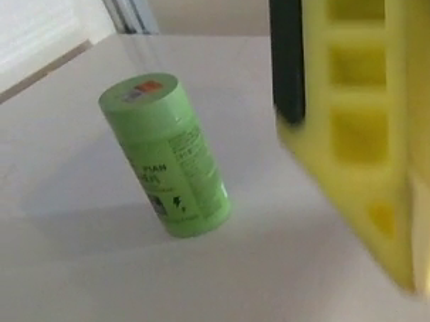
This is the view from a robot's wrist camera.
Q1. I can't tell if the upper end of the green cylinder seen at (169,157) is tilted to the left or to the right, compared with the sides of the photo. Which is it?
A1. To the left

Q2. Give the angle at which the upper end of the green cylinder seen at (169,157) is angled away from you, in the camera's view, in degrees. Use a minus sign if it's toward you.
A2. -27

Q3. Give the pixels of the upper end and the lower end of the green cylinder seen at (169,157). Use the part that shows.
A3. (134,77) and (202,233)

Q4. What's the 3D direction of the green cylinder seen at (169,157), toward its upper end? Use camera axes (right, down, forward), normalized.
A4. (-0.28, -0.83, -0.48)

